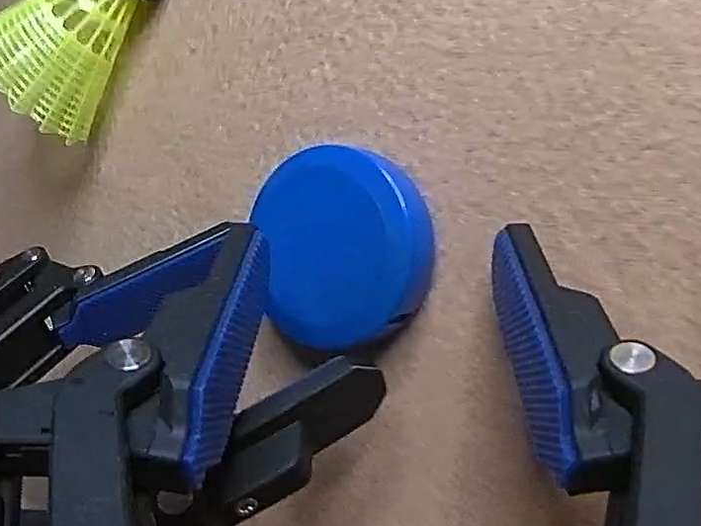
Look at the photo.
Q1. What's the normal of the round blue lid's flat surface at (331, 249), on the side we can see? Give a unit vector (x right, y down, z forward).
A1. (-0.54, 0.04, -0.84)

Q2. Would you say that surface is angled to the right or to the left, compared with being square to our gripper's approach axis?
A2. To the left.

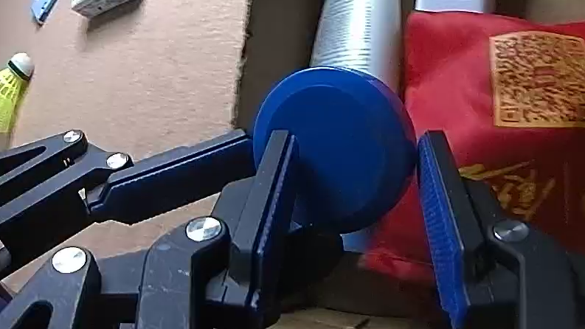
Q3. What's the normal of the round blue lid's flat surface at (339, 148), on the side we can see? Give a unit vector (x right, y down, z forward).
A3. (-0.38, 0.13, -0.92)

